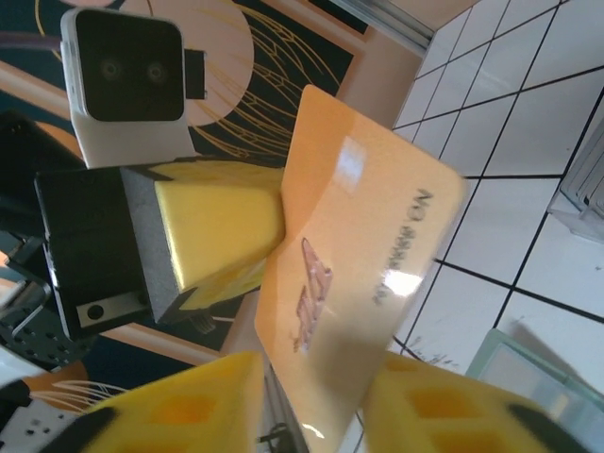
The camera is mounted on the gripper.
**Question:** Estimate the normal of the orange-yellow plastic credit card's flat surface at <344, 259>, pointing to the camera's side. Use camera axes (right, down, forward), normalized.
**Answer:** (-0.87, 0.02, -0.49)

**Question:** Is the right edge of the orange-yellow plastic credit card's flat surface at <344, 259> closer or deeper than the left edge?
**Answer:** closer

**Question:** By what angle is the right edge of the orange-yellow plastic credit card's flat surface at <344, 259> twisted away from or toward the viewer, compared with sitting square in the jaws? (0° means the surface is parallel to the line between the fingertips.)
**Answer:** toward by 60°

